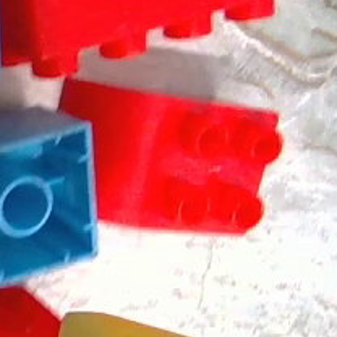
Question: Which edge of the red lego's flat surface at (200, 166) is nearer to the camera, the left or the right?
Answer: The left edge

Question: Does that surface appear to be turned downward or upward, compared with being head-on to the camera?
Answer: Down

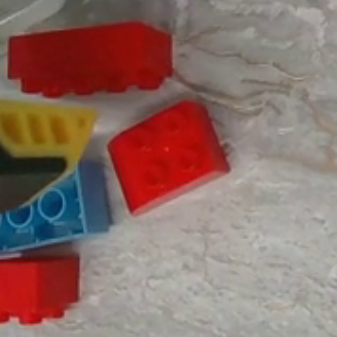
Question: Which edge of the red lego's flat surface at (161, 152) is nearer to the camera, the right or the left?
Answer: The right edge

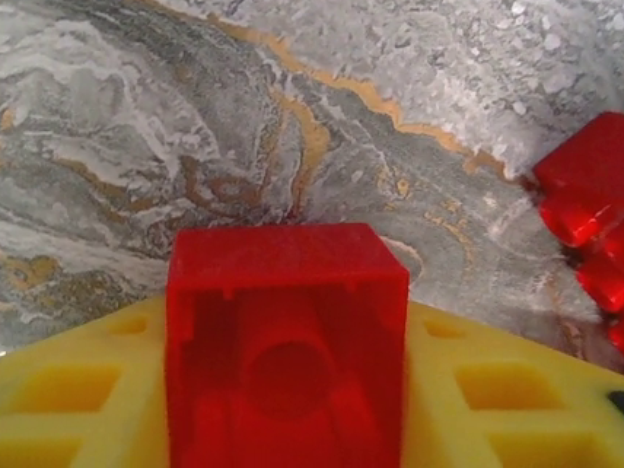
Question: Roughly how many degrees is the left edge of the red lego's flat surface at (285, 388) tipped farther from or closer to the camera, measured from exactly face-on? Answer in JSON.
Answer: {"direction": "closer", "degrees": 7}

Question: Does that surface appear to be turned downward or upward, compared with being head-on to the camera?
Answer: Down

